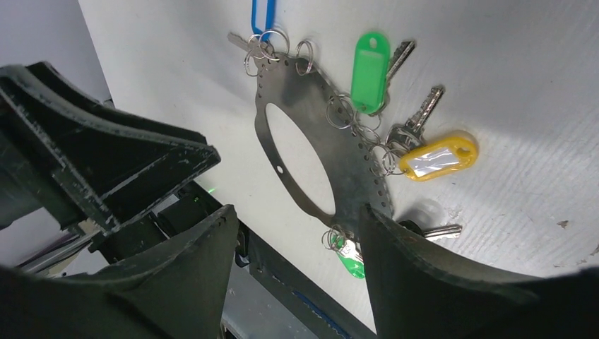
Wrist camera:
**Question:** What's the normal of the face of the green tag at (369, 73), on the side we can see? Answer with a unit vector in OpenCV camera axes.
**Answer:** [-0.65, 0.42, -0.63]

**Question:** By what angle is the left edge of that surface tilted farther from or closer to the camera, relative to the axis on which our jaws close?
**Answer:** Farther by 40 degrees

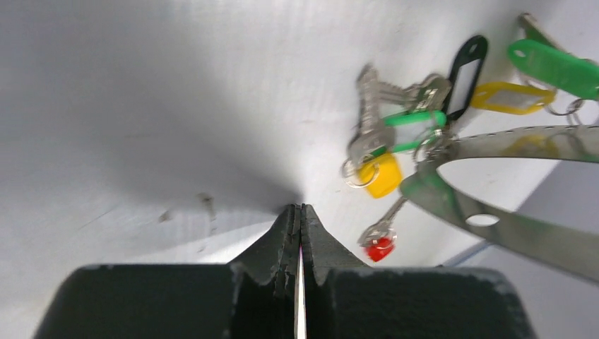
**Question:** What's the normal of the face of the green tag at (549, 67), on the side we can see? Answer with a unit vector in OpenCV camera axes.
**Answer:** [-0.86, 0.49, -0.13]

